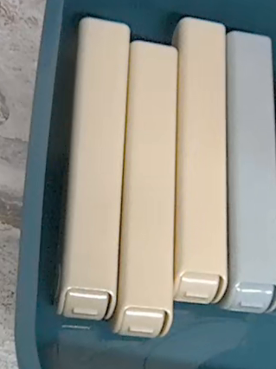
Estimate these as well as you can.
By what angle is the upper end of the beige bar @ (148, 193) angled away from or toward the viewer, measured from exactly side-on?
23 degrees away.

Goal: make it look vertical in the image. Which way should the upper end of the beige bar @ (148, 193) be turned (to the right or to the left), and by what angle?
Turn it 2 degrees left.

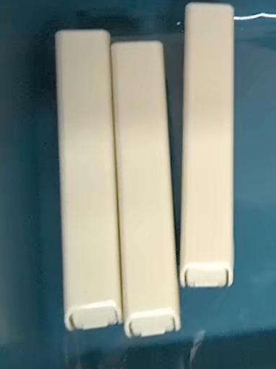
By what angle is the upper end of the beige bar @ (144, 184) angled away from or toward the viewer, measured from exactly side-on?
4 degrees away.

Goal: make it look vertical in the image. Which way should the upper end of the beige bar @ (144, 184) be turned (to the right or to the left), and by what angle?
Turn it 4 degrees right.

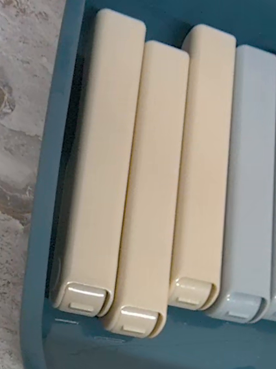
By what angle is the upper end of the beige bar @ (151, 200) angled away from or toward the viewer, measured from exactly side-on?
27 degrees away.

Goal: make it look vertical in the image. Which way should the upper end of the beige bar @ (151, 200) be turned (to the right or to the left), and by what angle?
Turn it 5 degrees left.

